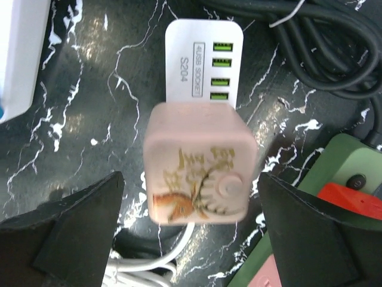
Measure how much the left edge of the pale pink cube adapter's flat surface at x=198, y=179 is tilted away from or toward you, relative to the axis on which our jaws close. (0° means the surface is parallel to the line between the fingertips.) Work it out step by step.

Normal (right, down, forward): x=0.05, y=0.42, z=-0.91
Line between the fingertips: x=1.00, y=-0.01, z=-0.01
Result: 3 degrees toward me

